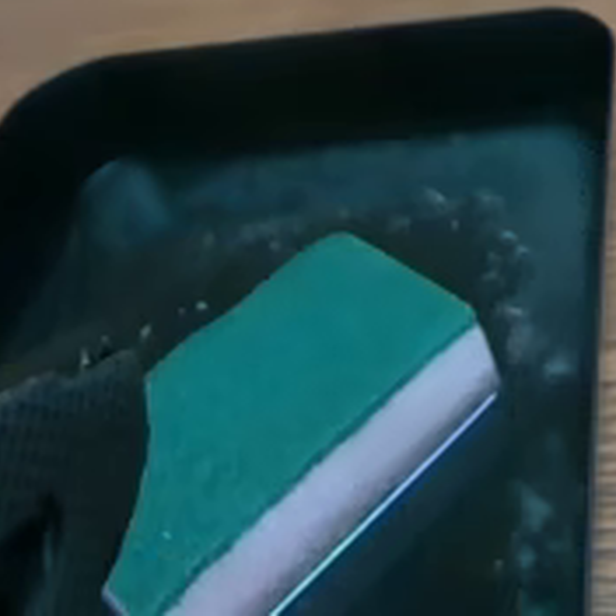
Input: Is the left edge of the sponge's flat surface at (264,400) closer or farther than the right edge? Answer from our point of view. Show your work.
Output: Normal (right, down, forward): (-0.30, -0.65, -0.70)
Result: Farther.
